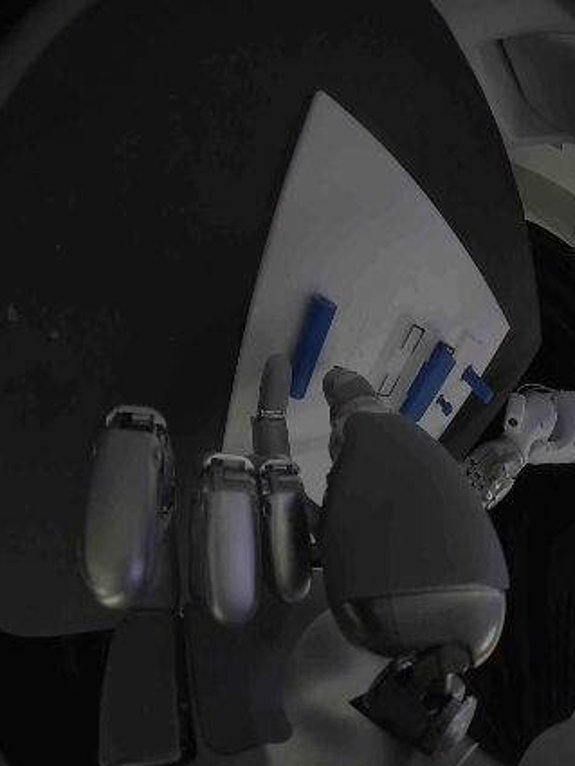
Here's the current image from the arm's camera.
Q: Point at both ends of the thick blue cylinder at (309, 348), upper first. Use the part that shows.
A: (325, 298) and (293, 397)
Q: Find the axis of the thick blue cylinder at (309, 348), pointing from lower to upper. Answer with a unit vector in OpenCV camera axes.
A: (0.31, -0.84, -0.45)
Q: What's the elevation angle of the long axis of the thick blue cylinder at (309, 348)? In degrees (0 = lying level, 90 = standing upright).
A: 4 degrees
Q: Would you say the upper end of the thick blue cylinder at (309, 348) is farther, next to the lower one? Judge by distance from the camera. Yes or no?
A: no
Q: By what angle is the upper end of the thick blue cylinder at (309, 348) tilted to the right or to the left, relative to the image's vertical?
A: 18 degrees to the right
